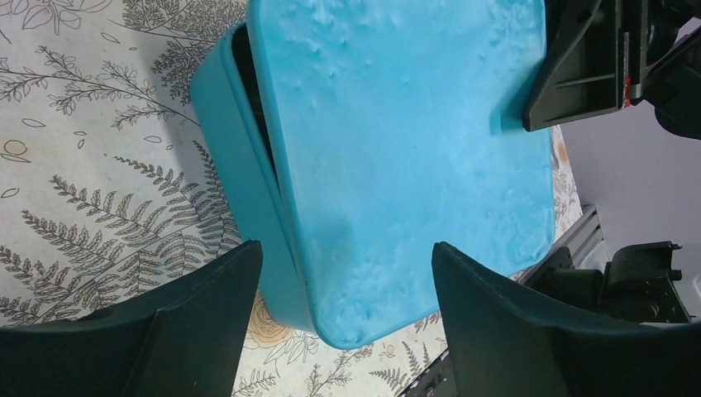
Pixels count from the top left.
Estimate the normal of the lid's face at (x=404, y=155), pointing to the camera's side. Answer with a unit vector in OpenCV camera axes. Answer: [0.46, 0.09, -0.88]
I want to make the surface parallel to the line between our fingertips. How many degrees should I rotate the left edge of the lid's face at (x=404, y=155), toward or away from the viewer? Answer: Turn it away from the viewer by 28°
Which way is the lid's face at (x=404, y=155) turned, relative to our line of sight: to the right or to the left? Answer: To the right
